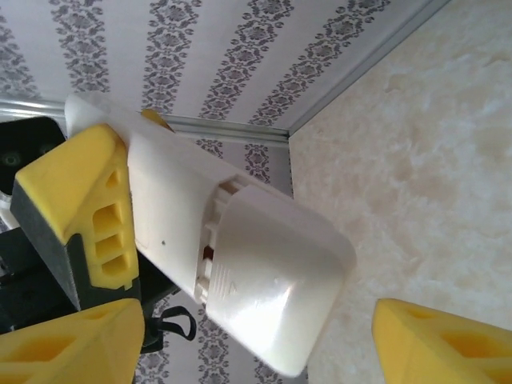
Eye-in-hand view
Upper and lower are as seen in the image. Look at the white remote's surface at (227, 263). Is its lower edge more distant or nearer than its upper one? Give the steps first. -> Normal (right, down, forward): [-0.58, 0.30, -0.76]
Result: more distant
